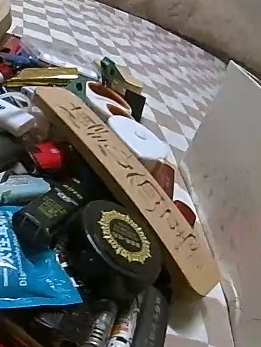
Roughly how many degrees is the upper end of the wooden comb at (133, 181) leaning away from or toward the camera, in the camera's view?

15 degrees away

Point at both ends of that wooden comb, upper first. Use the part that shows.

(38, 86) and (213, 288)

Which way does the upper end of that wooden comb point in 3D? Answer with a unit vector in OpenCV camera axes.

[-0.67, -0.70, 0.25]

